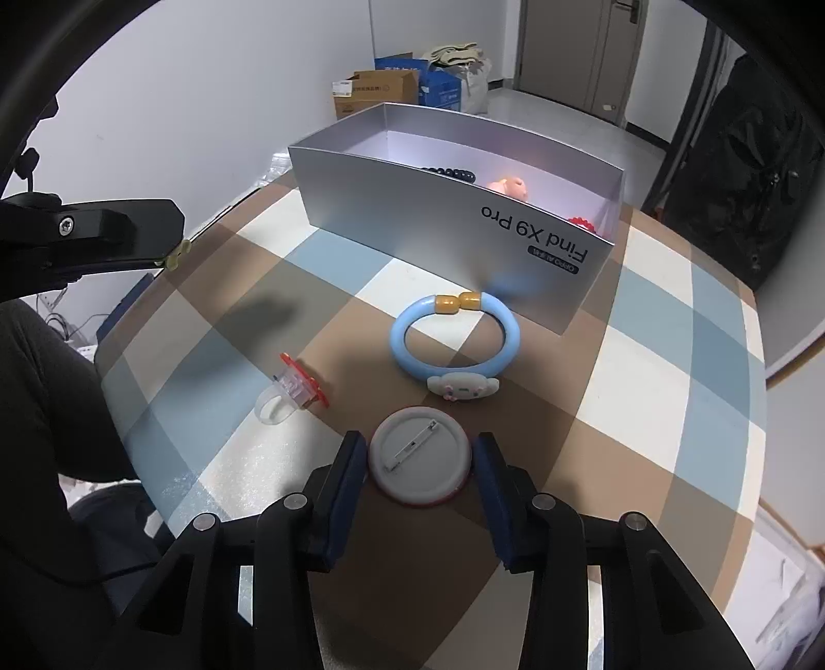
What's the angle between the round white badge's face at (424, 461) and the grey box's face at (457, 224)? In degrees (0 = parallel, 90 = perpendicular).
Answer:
88°
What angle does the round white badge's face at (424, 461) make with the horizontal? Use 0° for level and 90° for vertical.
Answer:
1°
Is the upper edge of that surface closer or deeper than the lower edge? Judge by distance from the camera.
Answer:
deeper
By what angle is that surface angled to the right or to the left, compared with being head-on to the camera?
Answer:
left by 2°
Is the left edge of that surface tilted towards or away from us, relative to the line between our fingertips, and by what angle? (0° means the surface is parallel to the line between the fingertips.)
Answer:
away by 2°
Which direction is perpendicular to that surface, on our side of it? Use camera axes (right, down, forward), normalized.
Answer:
x=-0.06, y=-0.54, z=-0.84
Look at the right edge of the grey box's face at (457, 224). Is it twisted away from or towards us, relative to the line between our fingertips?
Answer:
towards
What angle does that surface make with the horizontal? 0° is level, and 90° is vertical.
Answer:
89°
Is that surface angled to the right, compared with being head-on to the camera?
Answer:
no
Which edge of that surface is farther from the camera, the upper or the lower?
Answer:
lower
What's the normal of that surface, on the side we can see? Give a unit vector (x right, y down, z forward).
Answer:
x=-0.54, y=0.71, z=-0.45
